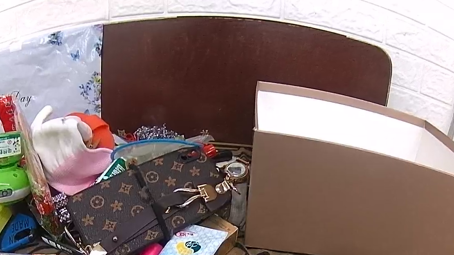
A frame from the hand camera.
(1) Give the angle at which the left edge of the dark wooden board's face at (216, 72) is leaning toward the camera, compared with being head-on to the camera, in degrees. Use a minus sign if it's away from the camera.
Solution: -4
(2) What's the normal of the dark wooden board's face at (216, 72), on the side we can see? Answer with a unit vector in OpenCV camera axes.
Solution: [-0.03, 0.23, -0.97]
